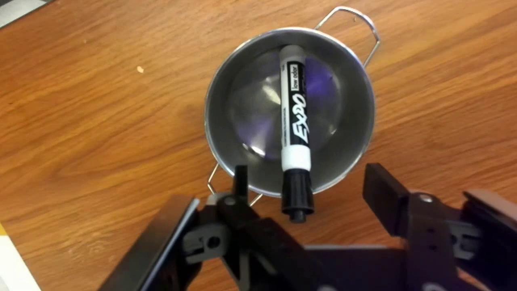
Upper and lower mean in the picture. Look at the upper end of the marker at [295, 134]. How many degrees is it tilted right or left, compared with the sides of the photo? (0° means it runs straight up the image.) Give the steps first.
Ends: upper [292, 44]; lower [298, 222]
Result: left by 2°
